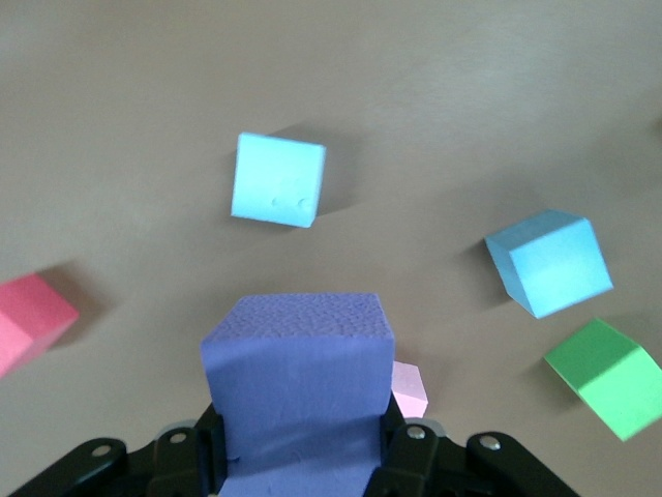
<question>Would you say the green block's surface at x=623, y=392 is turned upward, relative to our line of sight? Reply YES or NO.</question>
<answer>NO</answer>
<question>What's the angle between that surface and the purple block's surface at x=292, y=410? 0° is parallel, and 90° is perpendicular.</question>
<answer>3°</answer>
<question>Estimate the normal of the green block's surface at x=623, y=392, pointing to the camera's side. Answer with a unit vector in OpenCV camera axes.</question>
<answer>x=-0.05, y=0.21, z=-0.98</answer>
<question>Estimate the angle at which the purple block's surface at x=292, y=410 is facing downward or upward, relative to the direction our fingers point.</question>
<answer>8° down</answer>
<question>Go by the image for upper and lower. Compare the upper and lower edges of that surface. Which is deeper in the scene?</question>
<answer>Lower</answer>
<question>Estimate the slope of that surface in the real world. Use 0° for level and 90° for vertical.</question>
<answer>2°</answer>
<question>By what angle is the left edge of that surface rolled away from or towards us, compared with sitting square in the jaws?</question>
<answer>2° away</answer>
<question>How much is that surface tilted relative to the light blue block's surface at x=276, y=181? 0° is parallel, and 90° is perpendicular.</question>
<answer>0°</answer>
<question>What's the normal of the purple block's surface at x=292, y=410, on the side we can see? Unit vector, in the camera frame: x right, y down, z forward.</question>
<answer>x=-0.03, y=0.25, z=-0.97</answer>
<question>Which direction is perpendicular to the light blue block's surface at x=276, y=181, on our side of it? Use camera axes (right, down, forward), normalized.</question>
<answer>x=-0.03, y=0.25, z=-0.97</answer>
